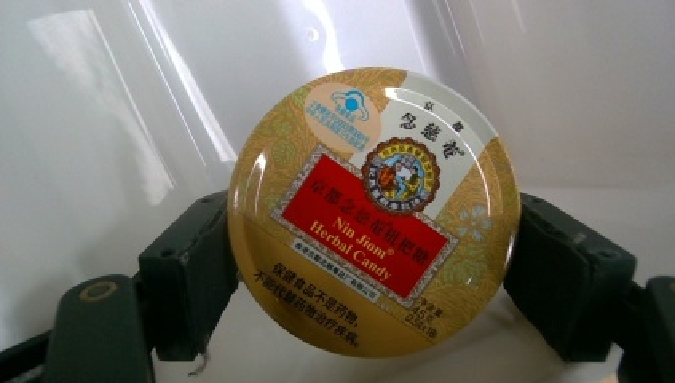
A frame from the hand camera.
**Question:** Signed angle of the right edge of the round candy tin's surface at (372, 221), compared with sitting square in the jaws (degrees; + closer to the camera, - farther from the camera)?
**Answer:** 0

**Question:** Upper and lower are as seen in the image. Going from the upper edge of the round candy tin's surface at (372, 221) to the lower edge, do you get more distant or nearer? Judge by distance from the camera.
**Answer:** more distant

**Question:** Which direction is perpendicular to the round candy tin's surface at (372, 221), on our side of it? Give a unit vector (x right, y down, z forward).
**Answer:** (0.00, 0.10, -0.99)

